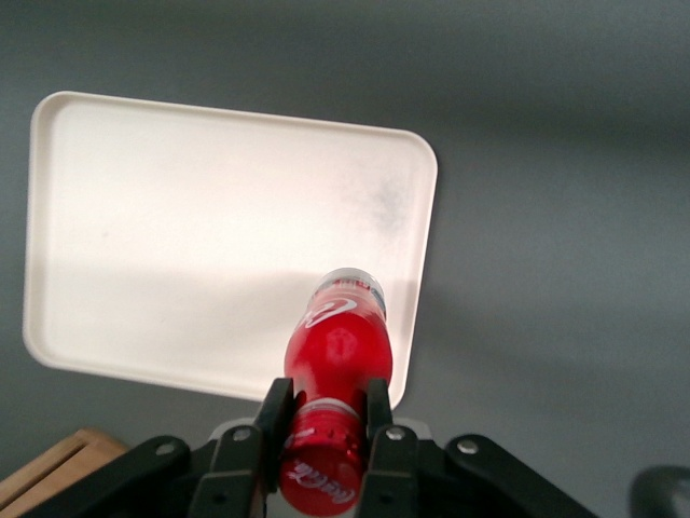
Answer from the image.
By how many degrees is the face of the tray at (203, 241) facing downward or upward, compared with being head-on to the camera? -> 4° downward
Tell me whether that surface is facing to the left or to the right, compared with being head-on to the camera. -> To the left
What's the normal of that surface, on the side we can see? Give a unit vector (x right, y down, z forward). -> [-0.07, 0.11, -0.99]
